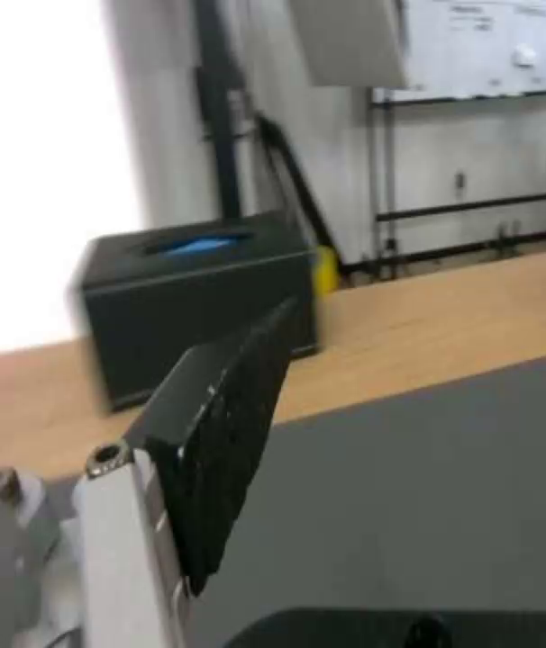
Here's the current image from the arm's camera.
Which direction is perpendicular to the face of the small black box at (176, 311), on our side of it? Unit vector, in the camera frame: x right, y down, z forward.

x=0.20, y=0.40, z=-0.90

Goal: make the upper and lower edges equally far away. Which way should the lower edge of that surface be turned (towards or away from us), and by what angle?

turn it towards us by 22°

